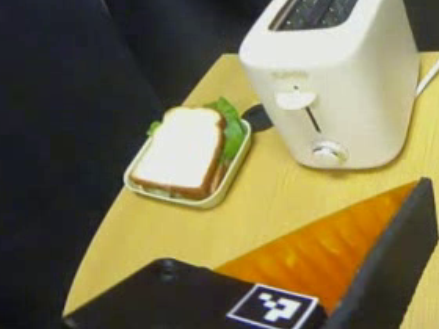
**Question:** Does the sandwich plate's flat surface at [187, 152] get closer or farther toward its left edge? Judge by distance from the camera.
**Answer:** farther

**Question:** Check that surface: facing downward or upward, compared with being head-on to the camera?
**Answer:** upward

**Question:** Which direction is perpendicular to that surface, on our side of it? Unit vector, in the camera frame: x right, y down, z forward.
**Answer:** [-0.38, -0.61, -0.69]

